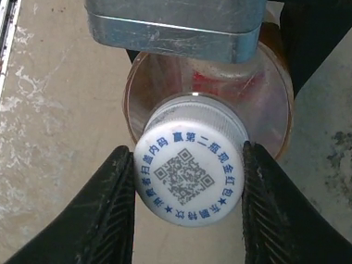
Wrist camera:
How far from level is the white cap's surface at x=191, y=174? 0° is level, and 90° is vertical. 33 degrees
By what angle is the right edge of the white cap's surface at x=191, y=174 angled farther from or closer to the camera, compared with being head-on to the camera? 7 degrees closer to the camera
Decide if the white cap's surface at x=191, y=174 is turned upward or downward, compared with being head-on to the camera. downward
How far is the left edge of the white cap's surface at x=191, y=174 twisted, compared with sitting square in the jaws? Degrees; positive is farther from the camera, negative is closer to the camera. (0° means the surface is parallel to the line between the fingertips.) 6
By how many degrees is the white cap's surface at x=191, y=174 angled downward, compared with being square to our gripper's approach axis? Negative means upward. -15
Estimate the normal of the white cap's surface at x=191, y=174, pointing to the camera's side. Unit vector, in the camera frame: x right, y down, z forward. x=-0.14, y=0.45, z=-0.88
